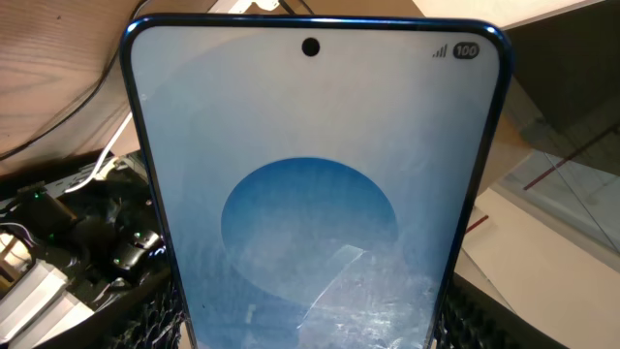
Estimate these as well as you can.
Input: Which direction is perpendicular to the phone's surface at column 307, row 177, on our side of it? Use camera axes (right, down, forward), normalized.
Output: (-0.04, 0.41, -0.91)
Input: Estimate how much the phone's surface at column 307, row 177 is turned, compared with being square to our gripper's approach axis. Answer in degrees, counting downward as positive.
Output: -2
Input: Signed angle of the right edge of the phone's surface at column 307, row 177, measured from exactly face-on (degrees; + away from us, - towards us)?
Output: -3
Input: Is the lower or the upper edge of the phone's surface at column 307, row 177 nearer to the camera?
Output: upper
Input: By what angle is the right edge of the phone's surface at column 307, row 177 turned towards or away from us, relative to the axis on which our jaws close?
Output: towards by 2 degrees
